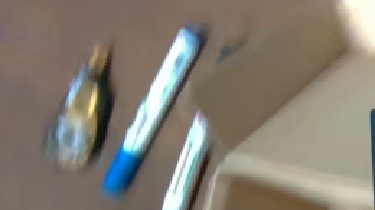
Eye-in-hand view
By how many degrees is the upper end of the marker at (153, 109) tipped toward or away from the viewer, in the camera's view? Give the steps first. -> Ends: upper (196, 25); lower (110, 194)
Axis, lower to upper (right, down, forward): [0.45, -0.89, -0.07]
Result: Toward by 6°.
